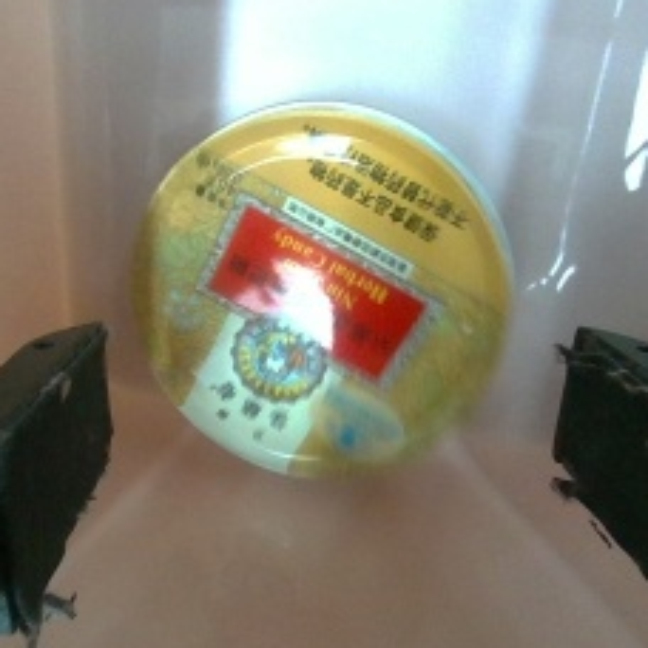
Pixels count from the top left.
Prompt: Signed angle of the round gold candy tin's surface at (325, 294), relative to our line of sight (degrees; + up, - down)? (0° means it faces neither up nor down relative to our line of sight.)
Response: -16

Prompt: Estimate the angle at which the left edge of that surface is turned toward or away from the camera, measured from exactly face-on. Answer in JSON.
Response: {"direction": "away", "degrees": 4}

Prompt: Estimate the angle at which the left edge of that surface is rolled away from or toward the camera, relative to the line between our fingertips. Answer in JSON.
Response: {"direction": "away", "degrees": 9}

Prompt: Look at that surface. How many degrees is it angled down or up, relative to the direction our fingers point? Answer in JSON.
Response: {"direction": "down", "degrees": 2}

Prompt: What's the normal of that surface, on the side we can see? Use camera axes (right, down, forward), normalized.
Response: [-0.07, 0.32, -0.94]

